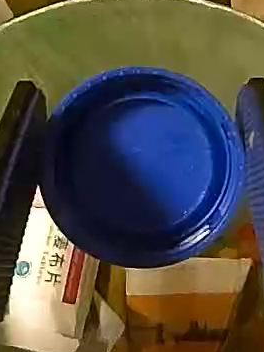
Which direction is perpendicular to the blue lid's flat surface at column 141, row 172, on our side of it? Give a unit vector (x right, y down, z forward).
x=-0.07, y=-0.04, z=-1.00

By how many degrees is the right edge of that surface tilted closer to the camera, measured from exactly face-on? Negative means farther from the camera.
3

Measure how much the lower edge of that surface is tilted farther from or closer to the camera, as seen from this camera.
3° closer

